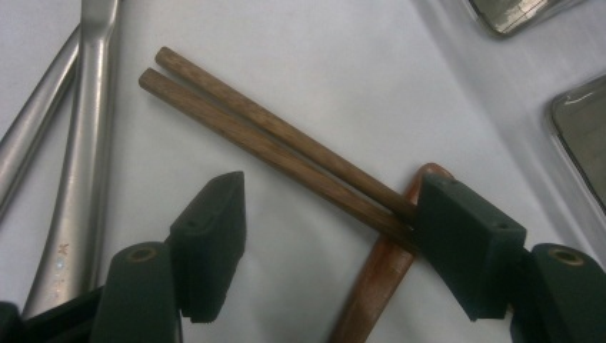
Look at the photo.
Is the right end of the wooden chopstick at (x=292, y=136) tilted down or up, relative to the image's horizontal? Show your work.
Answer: Ends: right (x=415, y=214); left (x=158, y=52)
Result: down
